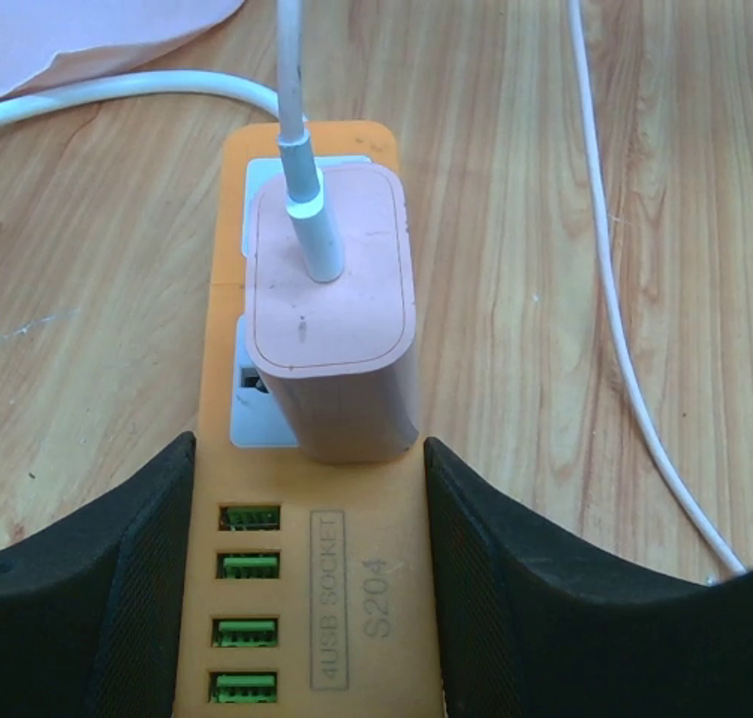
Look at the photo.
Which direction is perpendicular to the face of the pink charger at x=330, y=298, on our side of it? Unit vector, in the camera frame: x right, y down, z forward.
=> x=-0.04, y=-0.38, z=-0.92
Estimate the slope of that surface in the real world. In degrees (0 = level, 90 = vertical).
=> 6°
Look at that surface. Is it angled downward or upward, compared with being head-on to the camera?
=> upward
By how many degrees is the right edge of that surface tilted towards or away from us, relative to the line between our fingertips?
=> towards us by 7°
